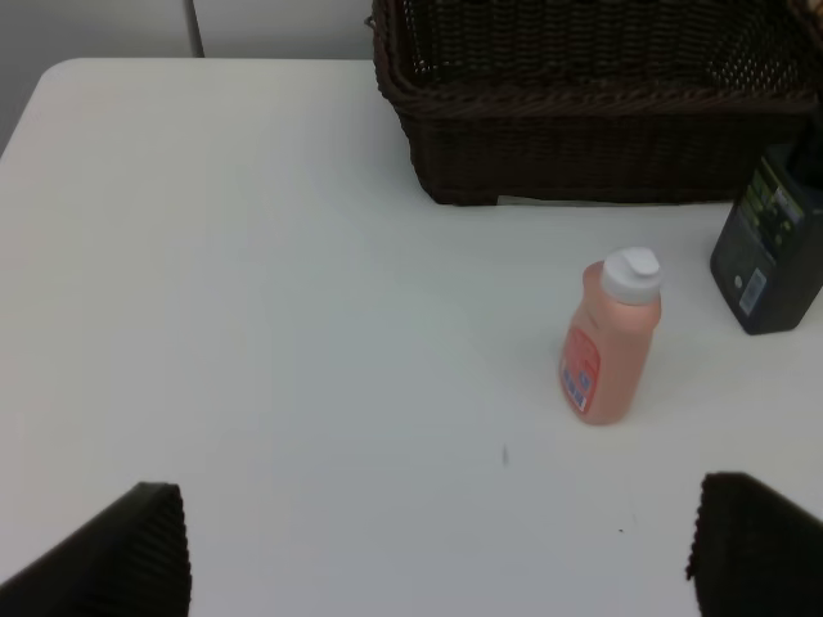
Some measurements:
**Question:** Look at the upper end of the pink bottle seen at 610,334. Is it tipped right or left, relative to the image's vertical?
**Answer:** Right

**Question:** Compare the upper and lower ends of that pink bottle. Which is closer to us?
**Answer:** Upper

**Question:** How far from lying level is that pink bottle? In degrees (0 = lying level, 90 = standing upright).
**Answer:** 83 degrees

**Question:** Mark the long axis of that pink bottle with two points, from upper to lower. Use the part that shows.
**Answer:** 631,245 and 589,423

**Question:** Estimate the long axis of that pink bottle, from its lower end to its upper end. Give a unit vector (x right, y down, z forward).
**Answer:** [-0.01, -0.73, -0.68]

